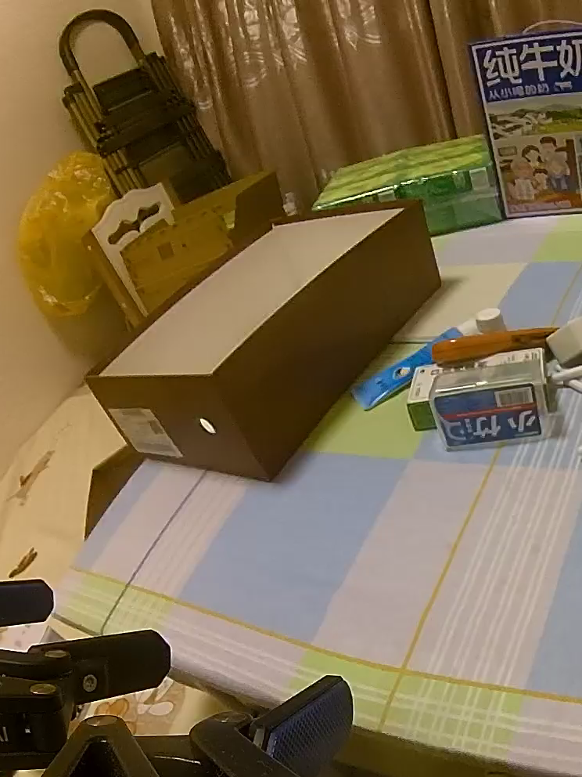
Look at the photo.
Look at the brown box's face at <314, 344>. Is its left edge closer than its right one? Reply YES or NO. YES
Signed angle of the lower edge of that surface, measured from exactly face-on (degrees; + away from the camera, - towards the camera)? 3
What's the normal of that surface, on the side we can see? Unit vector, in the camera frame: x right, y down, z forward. (0.72, 0.06, -0.69)
